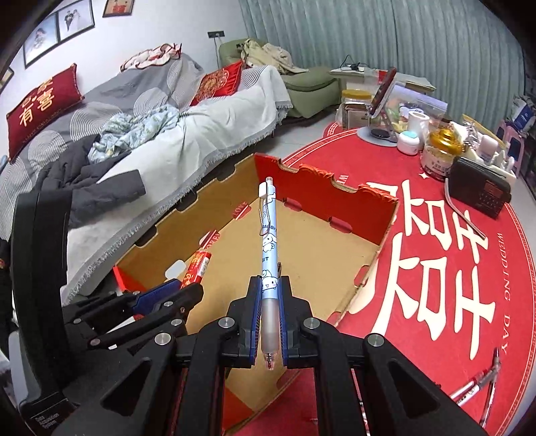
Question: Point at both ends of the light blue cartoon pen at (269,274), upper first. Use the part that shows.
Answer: (268,177) and (271,370)

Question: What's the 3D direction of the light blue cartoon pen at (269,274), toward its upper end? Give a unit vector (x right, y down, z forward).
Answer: [-0.01, -0.81, 0.58]

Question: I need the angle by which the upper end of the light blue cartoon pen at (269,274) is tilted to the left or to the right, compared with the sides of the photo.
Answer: left by 1°

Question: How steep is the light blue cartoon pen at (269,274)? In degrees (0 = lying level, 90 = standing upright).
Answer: 9°

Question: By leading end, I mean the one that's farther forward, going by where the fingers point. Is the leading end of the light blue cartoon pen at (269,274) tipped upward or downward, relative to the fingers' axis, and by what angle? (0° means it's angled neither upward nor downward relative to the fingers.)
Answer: up by 43°

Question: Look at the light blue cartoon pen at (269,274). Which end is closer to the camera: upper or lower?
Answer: lower

